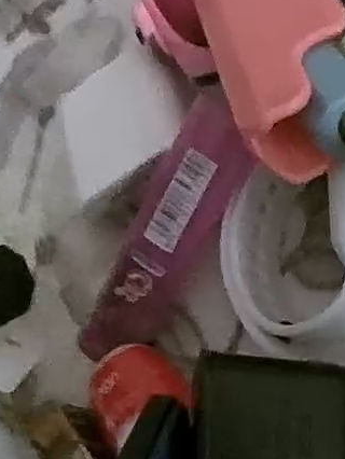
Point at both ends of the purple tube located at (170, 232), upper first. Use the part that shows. (239, 101) and (104, 365)
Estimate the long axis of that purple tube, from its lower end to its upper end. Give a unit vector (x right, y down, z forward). (0.43, -0.83, -0.36)
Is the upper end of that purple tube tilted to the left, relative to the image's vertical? No.
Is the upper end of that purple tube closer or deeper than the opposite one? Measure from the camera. Closer.
